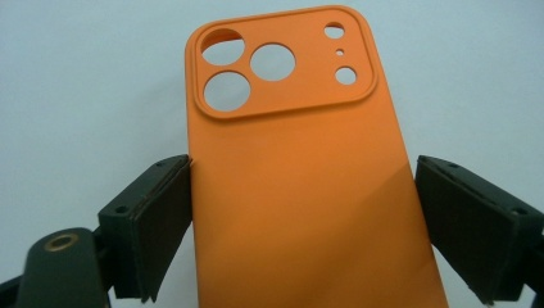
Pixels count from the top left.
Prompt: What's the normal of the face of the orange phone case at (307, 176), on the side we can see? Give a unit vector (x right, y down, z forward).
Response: (-0.03, -0.25, -0.97)

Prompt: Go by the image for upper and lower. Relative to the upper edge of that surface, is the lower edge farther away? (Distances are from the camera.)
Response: no

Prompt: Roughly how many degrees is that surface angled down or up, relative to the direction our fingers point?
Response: 32° up

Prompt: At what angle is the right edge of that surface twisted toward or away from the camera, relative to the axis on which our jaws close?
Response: 2° toward

